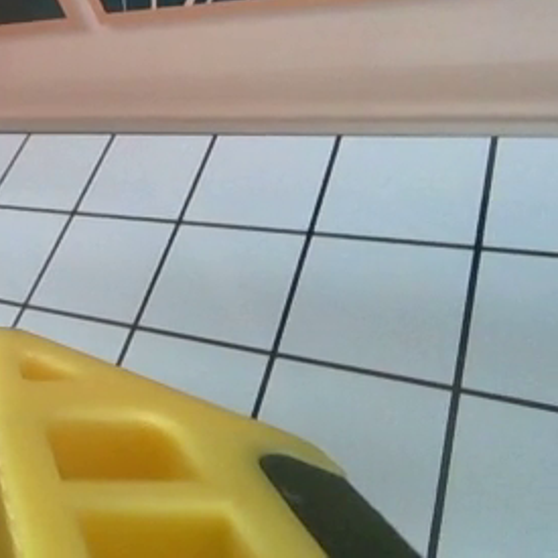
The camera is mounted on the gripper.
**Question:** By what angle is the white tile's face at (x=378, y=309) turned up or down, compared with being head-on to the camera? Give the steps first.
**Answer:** Normal (right, down, forward): x=-0.23, y=-0.60, z=-0.77
Result: Up by 36 degrees

